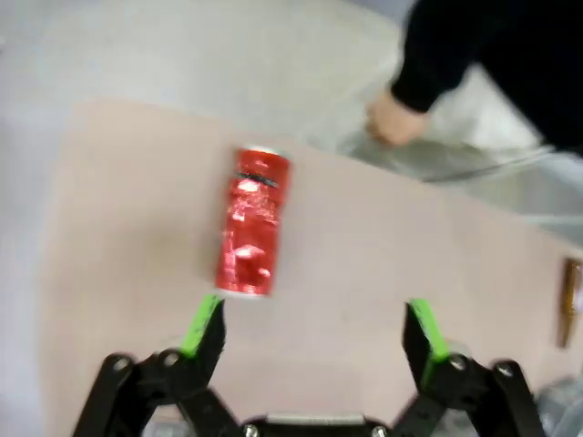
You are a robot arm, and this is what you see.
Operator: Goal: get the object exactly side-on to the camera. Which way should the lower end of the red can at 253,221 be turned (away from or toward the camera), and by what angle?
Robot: turn it 7 deg away from the camera
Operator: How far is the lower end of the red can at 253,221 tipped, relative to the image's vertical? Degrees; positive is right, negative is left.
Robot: -9
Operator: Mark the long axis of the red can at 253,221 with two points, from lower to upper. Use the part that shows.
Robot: 243,295 and 265,147
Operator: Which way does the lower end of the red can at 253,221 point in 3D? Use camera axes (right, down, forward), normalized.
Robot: [-0.13, 0.98, -0.14]
